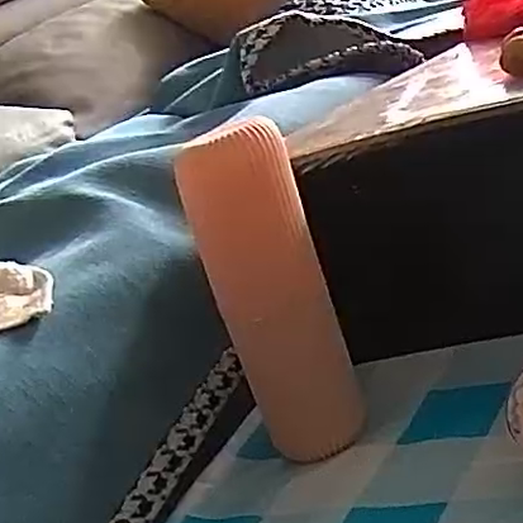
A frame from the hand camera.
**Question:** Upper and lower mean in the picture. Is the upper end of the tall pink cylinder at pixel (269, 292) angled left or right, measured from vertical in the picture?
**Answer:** left

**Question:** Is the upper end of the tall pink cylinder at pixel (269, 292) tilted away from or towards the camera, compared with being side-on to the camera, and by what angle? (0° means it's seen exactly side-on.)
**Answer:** towards by 16°

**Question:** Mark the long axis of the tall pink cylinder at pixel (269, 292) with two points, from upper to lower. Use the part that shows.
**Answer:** (217, 128) and (329, 454)

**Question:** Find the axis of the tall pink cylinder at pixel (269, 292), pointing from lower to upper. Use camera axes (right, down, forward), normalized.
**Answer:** (-0.34, -0.91, -0.24)

